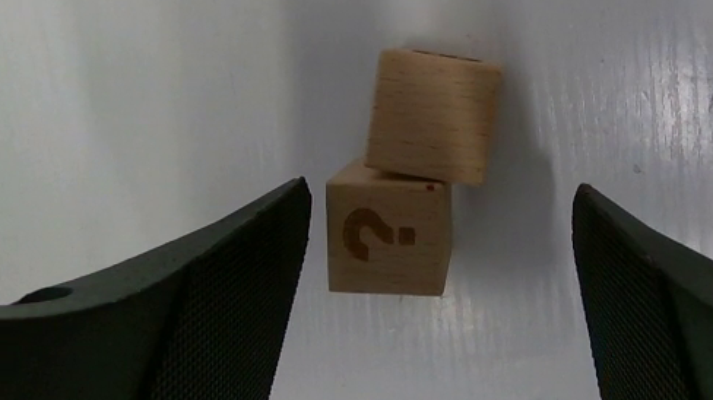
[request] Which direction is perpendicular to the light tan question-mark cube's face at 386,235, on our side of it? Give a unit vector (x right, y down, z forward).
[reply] x=-0.23, y=0.26, z=-0.94
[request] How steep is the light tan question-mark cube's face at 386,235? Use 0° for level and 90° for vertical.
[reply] 1 degree.
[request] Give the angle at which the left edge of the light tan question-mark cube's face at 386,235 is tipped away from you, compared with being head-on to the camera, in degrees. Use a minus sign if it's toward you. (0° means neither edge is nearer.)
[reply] 11
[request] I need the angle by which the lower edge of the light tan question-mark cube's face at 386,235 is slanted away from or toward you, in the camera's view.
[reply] Away by 19 degrees.
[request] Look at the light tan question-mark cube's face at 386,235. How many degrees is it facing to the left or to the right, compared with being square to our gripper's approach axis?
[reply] Left by 3 degrees.
